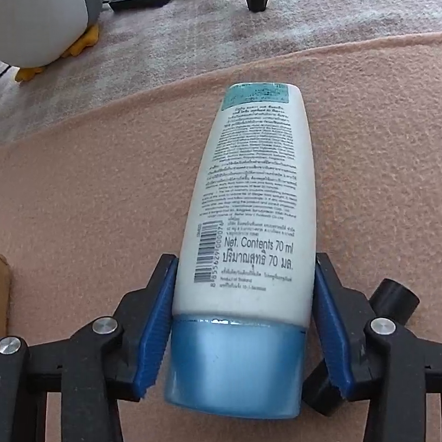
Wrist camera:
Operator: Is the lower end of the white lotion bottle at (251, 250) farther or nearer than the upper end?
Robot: Nearer.
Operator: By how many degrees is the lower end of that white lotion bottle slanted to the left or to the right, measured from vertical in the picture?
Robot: 7° left.
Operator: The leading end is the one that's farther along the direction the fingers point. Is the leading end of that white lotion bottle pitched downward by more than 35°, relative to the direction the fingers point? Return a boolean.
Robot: False
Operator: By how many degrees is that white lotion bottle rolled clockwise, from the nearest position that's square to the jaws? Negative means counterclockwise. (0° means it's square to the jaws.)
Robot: 10
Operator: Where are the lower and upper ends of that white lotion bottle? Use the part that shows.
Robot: (230, 416) and (270, 82)
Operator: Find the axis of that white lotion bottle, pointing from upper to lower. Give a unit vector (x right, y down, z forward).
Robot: x=-0.15, y=0.92, z=-0.36
